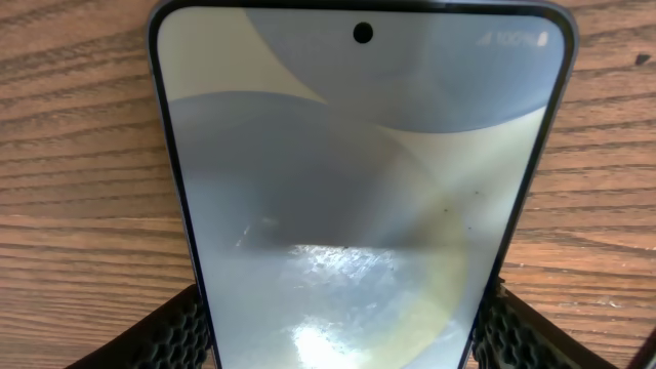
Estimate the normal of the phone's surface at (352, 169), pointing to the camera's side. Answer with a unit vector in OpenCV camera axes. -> [-0.04, 0.45, -0.89]
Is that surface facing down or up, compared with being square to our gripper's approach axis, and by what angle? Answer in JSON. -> {"direction": "down", "degrees": 1}
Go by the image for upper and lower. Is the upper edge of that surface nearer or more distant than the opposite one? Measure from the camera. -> nearer
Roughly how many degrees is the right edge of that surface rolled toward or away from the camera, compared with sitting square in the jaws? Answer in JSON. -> {"direction": "toward", "degrees": 2}
